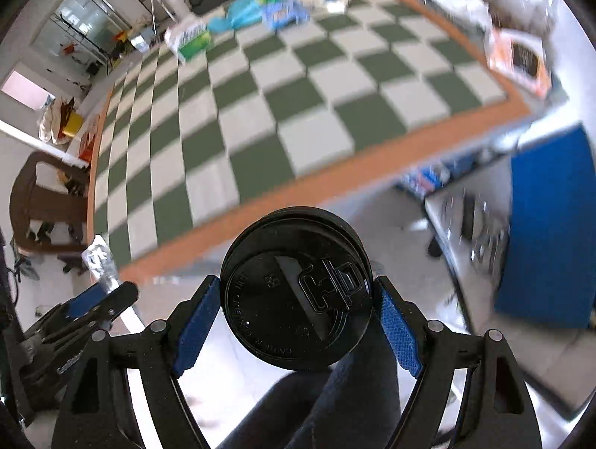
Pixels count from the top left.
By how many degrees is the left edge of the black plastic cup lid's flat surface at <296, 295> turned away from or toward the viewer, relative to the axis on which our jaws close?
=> 7 degrees away
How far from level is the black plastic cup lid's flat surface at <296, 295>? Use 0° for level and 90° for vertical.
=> 10 degrees
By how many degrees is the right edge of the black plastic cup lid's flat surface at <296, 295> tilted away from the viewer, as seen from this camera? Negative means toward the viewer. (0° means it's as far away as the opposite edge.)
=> -7
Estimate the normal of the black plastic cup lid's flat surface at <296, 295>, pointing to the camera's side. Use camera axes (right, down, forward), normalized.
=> x=-0.12, y=-0.05, z=-0.99
